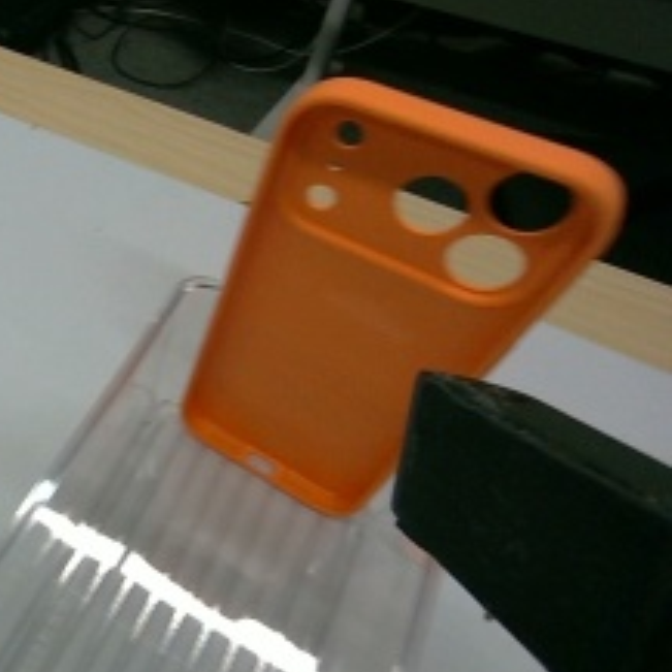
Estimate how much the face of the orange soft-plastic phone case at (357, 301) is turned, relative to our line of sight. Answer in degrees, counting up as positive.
-34
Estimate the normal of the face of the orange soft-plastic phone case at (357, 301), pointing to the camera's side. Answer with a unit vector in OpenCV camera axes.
(-0.30, 0.57, -0.77)
